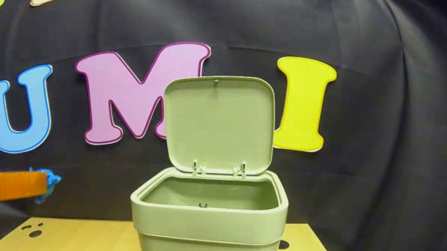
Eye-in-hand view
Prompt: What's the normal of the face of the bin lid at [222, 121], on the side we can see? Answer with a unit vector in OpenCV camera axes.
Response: (-0.14, 0.13, -0.98)

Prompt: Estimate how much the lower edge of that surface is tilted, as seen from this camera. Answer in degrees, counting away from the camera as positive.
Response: 7

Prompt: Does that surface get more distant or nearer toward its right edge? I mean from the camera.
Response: Nearer

